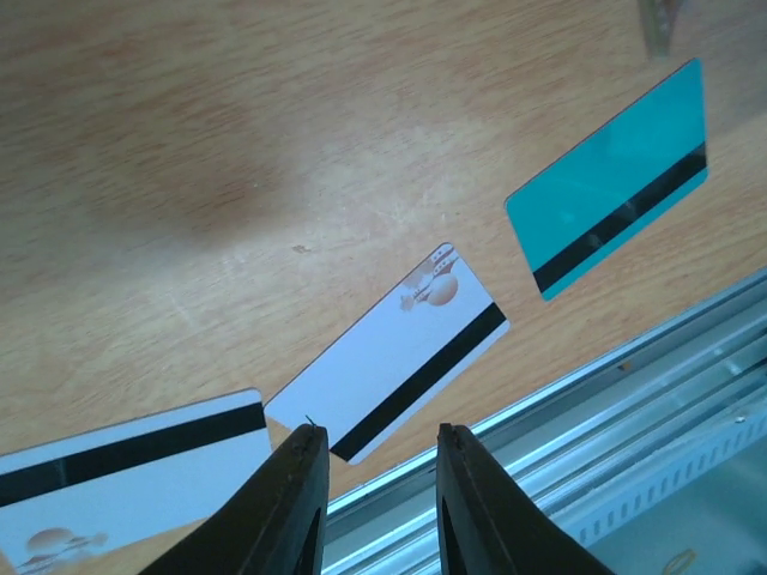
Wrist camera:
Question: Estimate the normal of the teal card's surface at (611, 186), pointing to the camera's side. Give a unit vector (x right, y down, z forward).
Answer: (0.38, 0.47, -0.80)

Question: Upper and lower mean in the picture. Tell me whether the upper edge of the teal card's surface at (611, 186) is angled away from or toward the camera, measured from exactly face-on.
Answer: toward

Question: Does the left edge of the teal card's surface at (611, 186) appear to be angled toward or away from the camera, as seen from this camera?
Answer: toward

